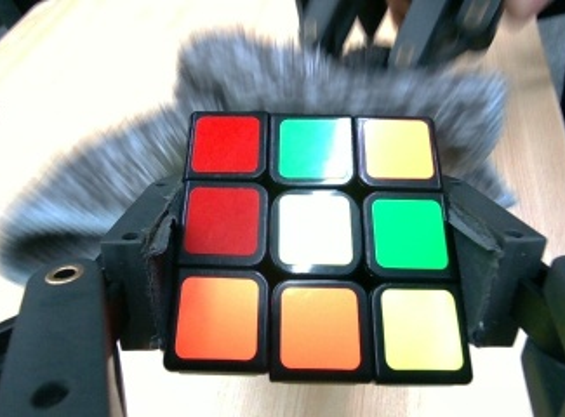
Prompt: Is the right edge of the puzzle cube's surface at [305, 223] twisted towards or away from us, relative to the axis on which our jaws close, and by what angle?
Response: 0 degrees.

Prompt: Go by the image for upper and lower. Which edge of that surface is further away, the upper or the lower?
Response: The upper edge.

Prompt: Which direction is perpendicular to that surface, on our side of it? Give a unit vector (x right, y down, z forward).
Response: x=0.01, y=-0.39, z=-0.92

